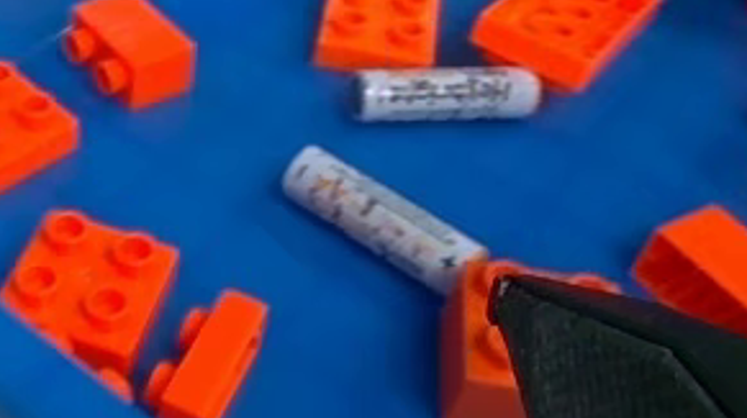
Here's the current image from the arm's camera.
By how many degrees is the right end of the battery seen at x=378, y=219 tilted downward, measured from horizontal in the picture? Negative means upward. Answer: 32
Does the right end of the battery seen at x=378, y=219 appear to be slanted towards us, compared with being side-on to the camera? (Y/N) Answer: Y
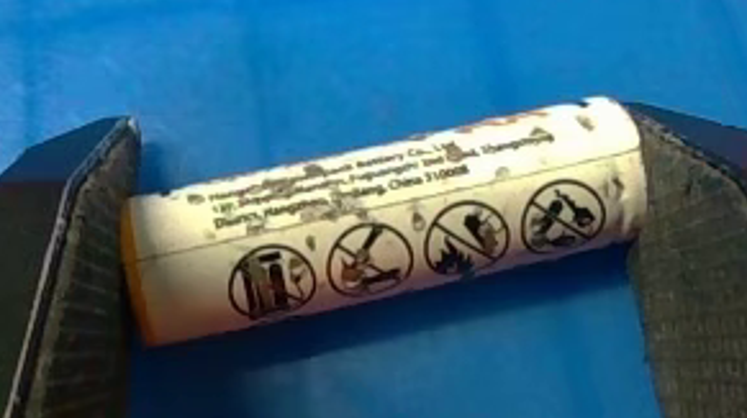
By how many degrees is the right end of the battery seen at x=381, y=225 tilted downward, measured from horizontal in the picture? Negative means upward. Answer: -14
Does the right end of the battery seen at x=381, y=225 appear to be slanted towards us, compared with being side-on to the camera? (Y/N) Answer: N
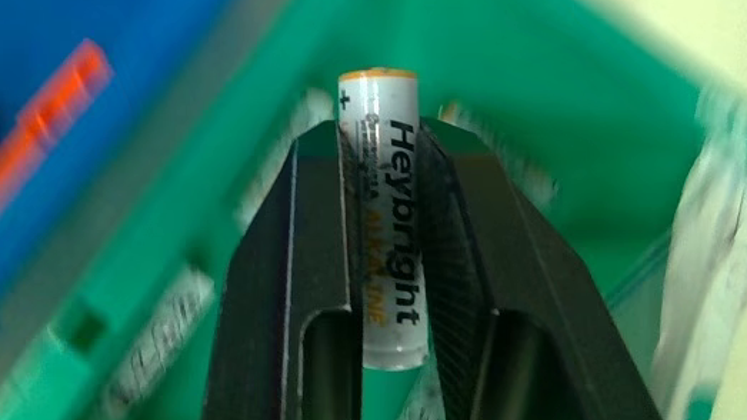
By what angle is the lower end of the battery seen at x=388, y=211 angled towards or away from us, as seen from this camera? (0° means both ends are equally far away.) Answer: 1° towards.
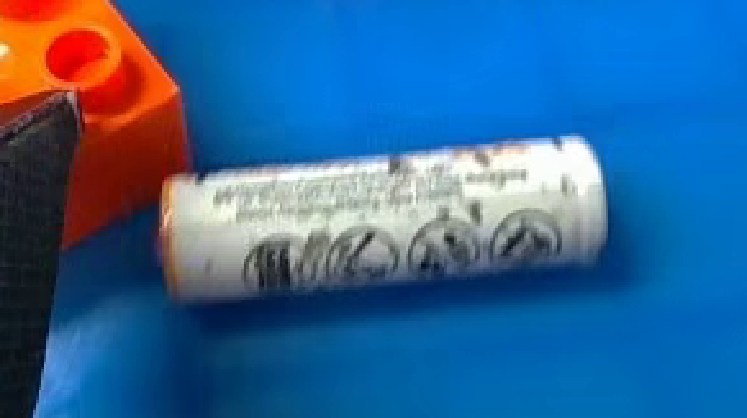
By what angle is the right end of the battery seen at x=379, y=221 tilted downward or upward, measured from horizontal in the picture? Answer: 8° up.
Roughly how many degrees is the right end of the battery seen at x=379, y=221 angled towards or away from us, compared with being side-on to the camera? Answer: 8° away.
